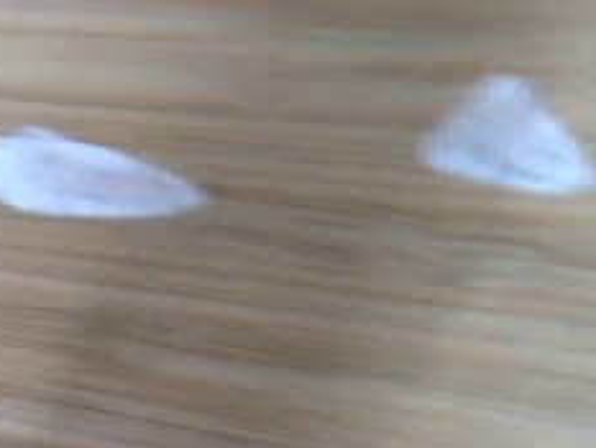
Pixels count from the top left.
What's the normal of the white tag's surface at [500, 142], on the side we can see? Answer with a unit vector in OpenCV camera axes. (-0.11, 0.44, -0.89)
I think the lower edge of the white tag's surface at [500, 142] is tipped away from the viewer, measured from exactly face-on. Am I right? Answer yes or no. yes
